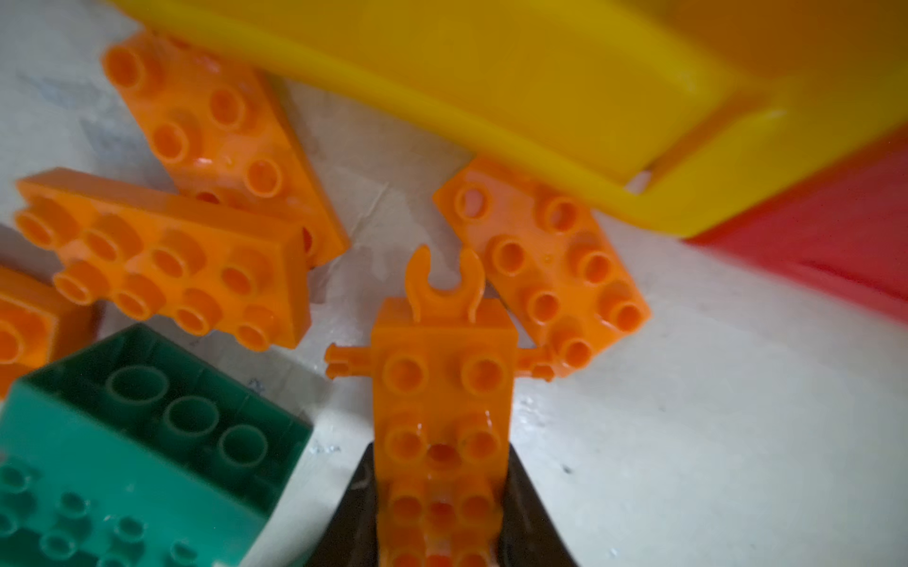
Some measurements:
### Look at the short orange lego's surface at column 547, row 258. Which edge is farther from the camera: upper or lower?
The lower edge.

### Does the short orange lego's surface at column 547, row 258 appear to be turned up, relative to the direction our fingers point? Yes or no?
Yes.

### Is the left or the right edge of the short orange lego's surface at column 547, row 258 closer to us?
The left edge.

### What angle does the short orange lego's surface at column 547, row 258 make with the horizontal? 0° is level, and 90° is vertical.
3°.

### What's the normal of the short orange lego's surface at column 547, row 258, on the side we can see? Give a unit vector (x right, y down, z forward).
(0.08, 0.21, -0.97)

